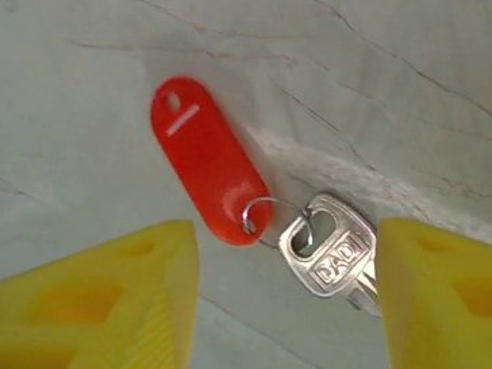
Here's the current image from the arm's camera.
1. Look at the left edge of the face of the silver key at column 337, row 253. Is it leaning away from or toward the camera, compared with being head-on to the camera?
away from the camera
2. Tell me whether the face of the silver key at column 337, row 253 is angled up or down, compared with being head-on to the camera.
down
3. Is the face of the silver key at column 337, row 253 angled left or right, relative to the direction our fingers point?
left
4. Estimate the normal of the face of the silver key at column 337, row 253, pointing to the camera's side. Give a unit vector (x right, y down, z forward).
x=-0.50, y=0.33, z=-0.80
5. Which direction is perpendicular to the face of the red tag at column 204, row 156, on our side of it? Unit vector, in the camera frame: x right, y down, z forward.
x=-0.51, y=0.22, z=-0.83
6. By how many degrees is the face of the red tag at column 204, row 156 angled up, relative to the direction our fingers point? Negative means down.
27
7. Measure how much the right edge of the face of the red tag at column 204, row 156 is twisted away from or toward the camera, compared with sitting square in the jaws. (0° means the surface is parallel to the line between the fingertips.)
27° toward the camera
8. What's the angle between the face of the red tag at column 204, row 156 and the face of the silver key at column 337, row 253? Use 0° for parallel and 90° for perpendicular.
7°
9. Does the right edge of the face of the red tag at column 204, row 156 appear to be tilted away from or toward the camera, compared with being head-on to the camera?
toward the camera
